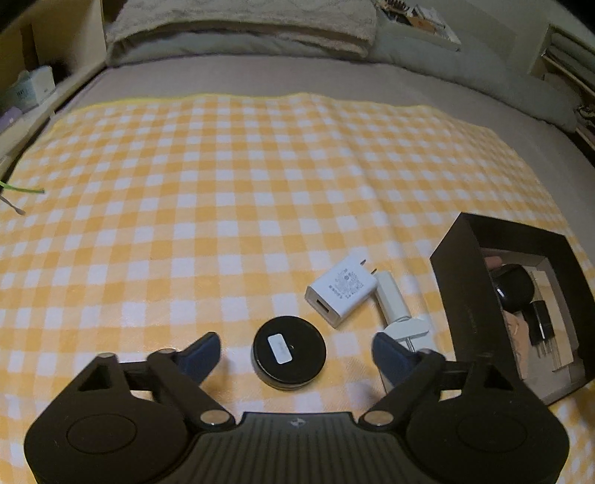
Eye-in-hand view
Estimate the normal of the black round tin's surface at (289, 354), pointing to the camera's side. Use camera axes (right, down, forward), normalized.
(0.22, -0.68, -0.70)
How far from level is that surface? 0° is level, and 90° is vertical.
6°
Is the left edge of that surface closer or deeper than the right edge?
closer
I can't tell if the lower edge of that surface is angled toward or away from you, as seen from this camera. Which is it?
toward me
